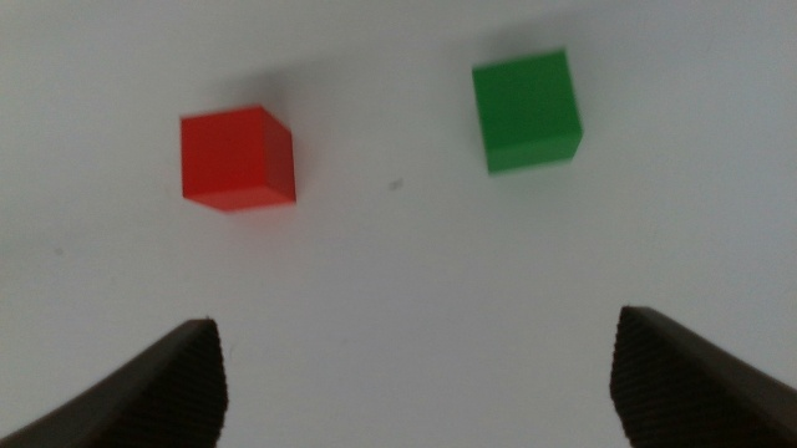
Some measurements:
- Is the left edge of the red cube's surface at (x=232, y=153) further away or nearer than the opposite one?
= Further away
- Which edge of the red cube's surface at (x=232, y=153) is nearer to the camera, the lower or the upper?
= Lower
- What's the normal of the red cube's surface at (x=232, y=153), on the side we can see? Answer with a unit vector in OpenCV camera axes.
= (-0.12, -0.09, -0.99)
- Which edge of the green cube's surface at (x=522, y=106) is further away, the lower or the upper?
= Upper
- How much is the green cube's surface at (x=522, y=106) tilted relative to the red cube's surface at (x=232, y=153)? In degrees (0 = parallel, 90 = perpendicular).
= 5 degrees
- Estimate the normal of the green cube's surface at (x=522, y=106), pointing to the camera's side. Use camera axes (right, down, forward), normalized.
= (-0.18, -0.15, -0.97)
